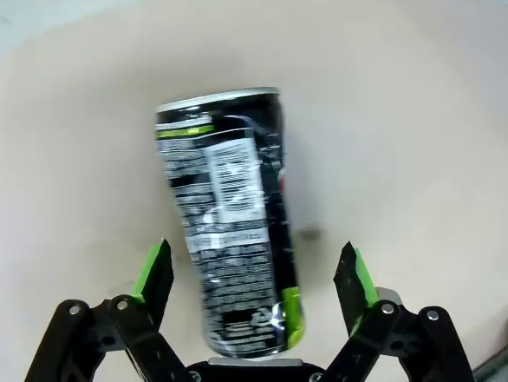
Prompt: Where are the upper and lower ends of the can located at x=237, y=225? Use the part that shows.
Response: x=217, y=93 and x=257, y=357

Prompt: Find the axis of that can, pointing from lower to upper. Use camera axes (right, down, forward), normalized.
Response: x=-0.14, y=-0.97, z=-0.20

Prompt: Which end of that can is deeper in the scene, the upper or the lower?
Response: lower

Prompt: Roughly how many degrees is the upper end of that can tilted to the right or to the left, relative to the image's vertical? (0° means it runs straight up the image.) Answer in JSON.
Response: {"direction": "left", "degrees": 9}

